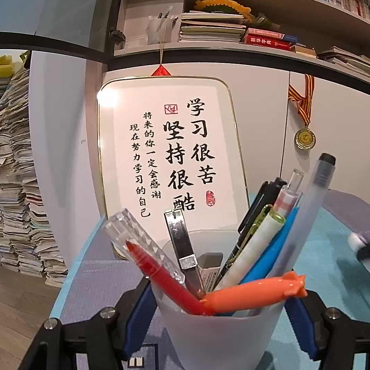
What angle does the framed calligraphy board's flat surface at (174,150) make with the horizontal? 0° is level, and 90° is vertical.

64°

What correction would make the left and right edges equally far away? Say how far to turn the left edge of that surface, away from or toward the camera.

Turn it 12° away from the camera

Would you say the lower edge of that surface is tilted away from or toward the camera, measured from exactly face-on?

Toward

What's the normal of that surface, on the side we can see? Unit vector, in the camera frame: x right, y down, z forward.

(0.25, -0.12, -0.96)

